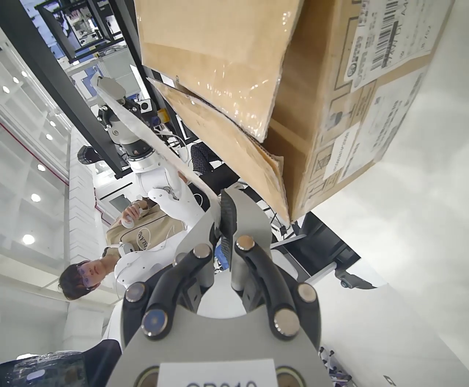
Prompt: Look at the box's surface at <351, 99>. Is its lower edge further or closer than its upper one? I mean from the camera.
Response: further

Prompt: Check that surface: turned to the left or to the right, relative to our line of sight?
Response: right

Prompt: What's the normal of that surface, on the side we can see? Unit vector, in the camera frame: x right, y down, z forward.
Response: x=0.52, y=0.62, z=-0.59

